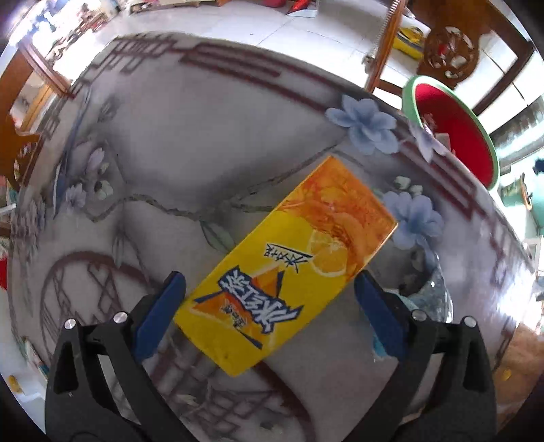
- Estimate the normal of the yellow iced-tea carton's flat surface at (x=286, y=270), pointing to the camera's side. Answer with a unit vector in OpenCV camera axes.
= (-0.06, -0.11, -0.99)
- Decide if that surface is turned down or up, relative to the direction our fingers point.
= Up
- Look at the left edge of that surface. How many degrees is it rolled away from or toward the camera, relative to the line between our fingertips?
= 5° away
